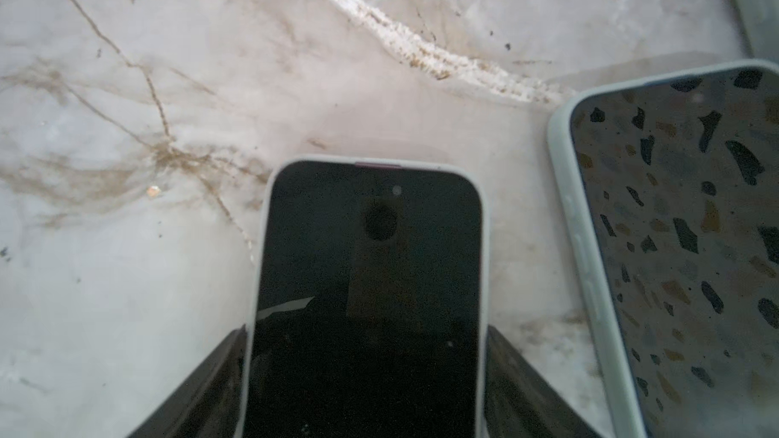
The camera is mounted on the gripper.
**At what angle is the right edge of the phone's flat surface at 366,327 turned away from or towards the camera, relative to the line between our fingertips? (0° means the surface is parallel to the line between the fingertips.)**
towards by 3°

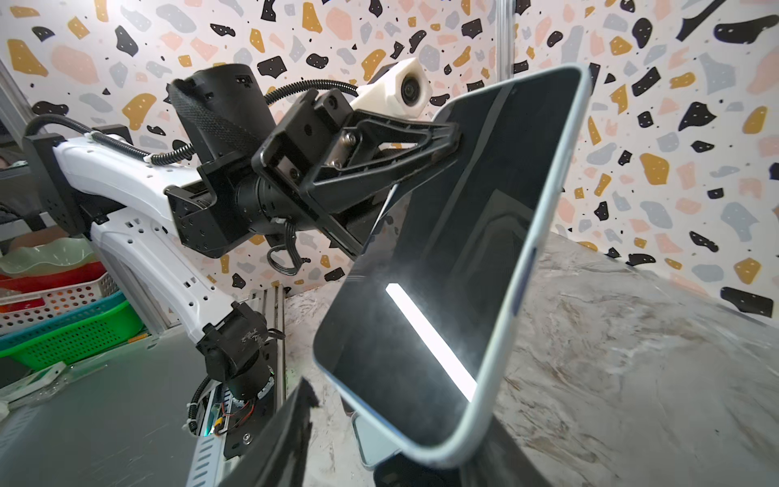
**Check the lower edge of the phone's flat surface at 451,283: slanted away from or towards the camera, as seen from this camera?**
towards

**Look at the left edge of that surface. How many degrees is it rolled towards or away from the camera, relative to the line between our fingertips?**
away by 36°

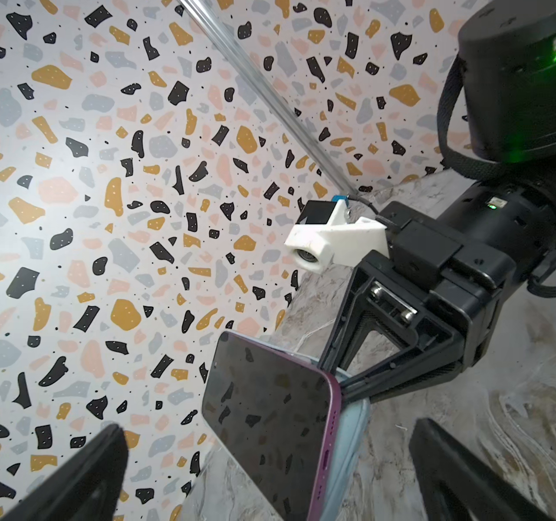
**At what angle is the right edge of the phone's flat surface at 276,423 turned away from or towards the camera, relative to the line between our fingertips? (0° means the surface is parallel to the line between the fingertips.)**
towards by 45°

